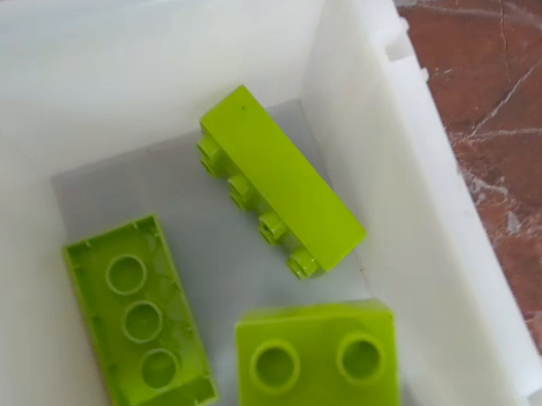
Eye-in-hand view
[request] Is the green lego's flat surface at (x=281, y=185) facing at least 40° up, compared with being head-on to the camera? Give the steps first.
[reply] Normal (right, down, forward): (0.07, -0.23, -0.97)
Result: No
